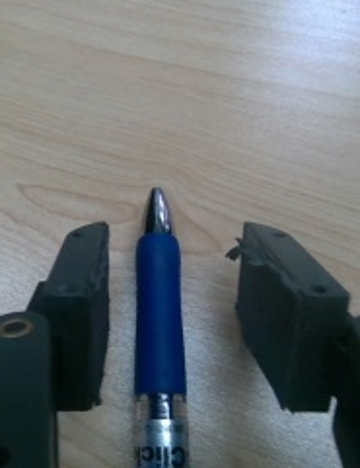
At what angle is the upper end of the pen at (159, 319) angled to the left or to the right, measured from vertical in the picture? 0 degrees
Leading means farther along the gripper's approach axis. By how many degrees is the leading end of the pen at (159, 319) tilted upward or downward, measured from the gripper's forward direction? 44 degrees up
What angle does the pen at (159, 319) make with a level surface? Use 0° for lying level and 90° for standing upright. 1 degree
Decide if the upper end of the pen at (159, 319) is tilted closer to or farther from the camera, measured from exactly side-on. farther
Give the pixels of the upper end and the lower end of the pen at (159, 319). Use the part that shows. (159, 188) and (158, 467)
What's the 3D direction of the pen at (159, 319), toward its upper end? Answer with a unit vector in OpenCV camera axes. (-0.02, -0.88, 0.47)
